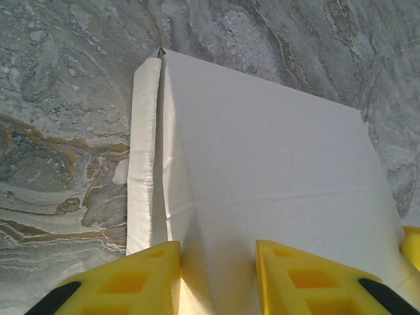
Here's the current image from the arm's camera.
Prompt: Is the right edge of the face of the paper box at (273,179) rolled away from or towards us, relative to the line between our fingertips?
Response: Away from us.

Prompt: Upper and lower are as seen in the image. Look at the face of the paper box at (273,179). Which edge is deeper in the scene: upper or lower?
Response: The upper edge.

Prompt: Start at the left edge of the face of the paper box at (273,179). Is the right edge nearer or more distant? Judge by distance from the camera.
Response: More distant.

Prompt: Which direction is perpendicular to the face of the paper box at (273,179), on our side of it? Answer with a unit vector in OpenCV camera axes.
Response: (0.56, -0.32, -0.77)

